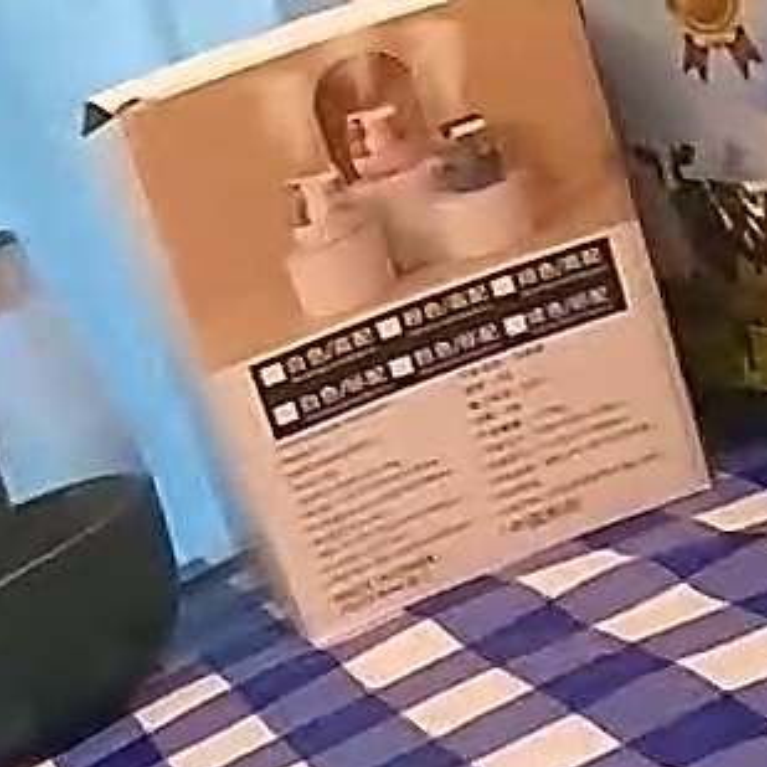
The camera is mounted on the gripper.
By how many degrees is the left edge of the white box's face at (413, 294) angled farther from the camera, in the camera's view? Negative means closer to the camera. -12
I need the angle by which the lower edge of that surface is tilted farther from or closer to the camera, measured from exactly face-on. 3° farther from the camera
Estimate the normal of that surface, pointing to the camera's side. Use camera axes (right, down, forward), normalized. (0.20, 0.10, -0.97)
